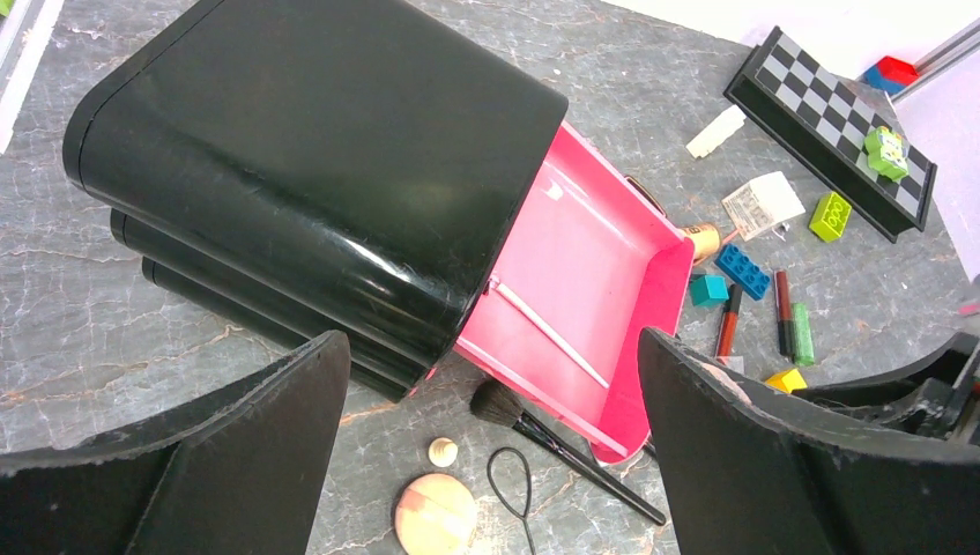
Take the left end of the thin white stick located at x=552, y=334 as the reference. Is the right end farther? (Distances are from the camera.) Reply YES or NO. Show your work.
Ends: right x=608, y=387; left x=498, y=284
Axis, left to right (right, down, forward): x=0.70, y=0.65, z=0.30
Result: YES

